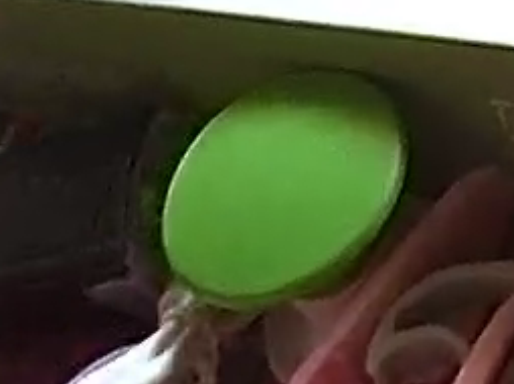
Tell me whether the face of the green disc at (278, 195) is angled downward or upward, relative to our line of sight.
up
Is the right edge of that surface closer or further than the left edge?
closer
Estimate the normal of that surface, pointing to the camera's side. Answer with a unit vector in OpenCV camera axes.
(-0.47, -0.58, -0.67)
